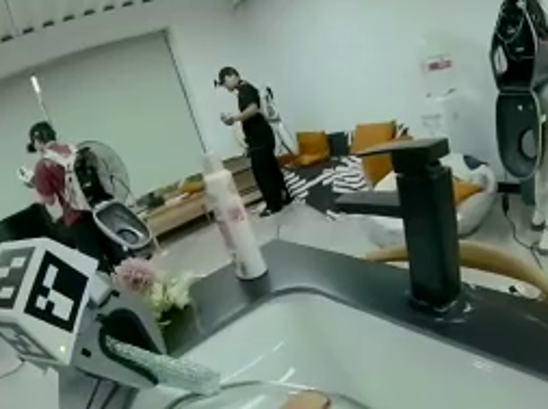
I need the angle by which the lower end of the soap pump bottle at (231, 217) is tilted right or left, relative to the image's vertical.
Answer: Right by 21°.
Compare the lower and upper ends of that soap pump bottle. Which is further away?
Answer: Lower.
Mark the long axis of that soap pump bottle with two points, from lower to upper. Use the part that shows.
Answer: (254, 278) and (208, 154)
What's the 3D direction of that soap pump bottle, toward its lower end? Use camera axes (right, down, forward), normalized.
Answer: x=0.31, y=0.93, z=0.16
